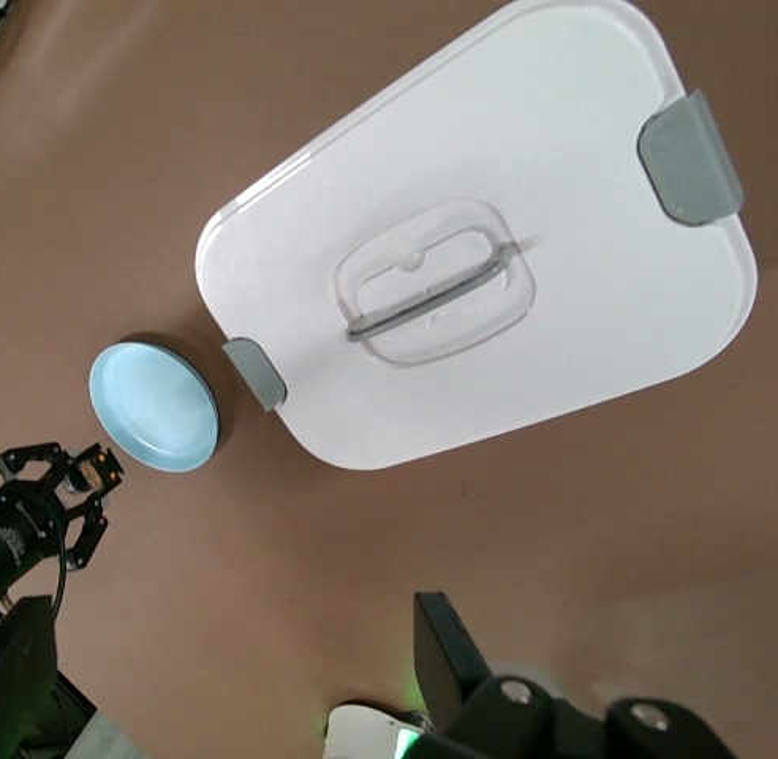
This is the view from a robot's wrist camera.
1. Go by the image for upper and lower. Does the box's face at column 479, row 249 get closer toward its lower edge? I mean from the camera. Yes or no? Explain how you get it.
Normal (right, down, forward): [-0.25, 0.48, -0.84]
Result: no
